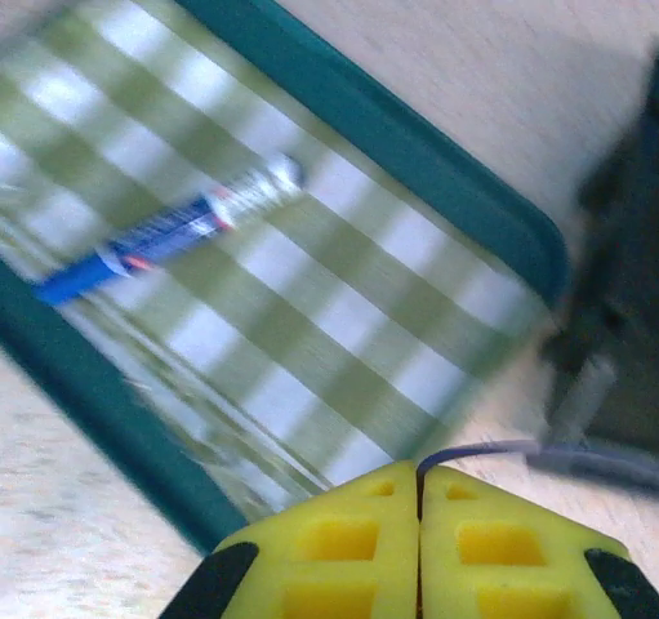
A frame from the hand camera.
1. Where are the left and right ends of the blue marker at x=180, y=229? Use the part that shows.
x=38, y=297 and x=302, y=171
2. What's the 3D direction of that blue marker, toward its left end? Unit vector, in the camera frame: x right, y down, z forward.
x=-0.88, y=0.47, z=-0.01
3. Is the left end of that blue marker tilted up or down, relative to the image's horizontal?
down
